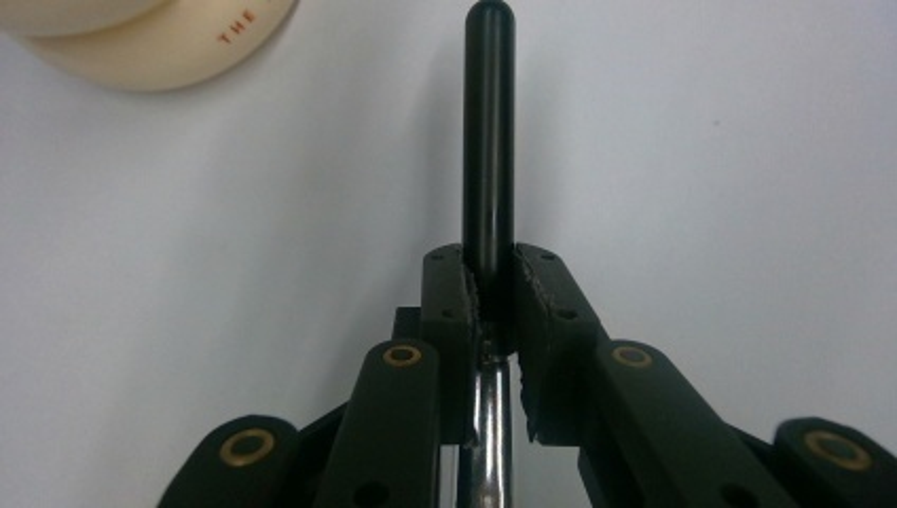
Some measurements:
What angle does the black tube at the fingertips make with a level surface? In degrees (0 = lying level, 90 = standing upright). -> 9 degrees.
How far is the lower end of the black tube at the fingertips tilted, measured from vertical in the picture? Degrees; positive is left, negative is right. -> 0
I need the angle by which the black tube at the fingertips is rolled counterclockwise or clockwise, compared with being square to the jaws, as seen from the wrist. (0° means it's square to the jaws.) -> 0 degrees.
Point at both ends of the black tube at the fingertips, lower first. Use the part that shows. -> 489,320 and 492,0
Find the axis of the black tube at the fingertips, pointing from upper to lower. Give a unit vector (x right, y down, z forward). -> (0.00, 1.00, 0.09)
